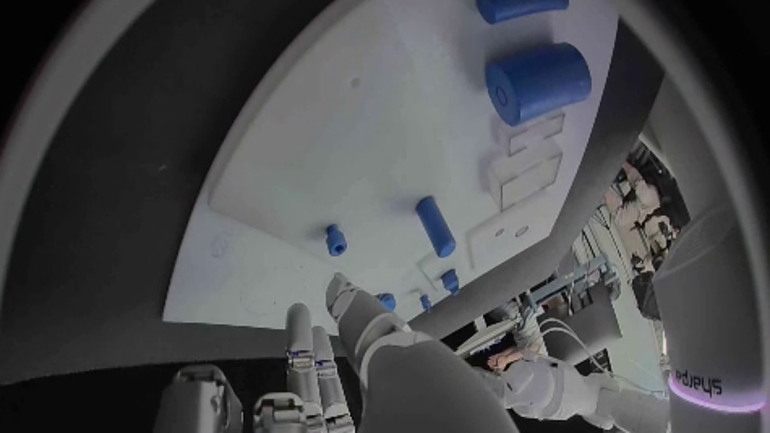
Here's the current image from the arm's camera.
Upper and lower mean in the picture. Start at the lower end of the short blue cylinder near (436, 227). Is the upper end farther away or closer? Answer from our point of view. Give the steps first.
Ends: upper (421, 200); lower (449, 255)
Axis, lower to upper (right, down, forward): x=-0.38, y=-0.69, z=0.61
Result: farther away
